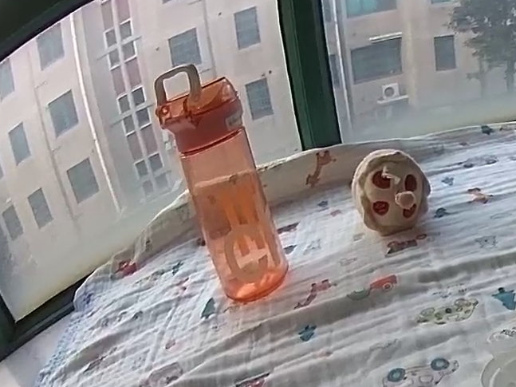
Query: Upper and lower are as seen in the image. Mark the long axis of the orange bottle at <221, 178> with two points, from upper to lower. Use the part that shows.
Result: <188, 61> and <266, 294>
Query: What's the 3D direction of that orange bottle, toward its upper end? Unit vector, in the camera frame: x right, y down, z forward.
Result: x=-0.35, y=-0.89, z=-0.28
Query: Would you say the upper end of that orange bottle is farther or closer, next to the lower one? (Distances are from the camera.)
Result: closer
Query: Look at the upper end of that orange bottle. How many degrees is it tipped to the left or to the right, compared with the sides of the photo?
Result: left by 18°
